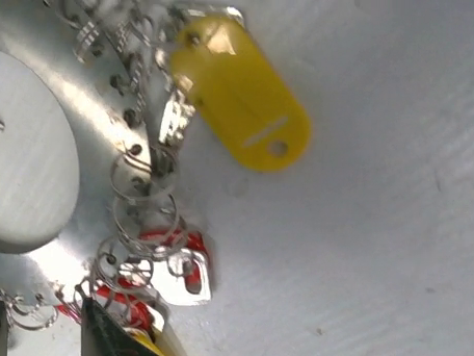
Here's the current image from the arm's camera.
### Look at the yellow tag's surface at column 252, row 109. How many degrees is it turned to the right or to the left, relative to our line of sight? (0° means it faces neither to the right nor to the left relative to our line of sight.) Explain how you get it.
Normal (right, down, forward): (-0.14, 0.36, -0.92)
Result: To the left by 7°.

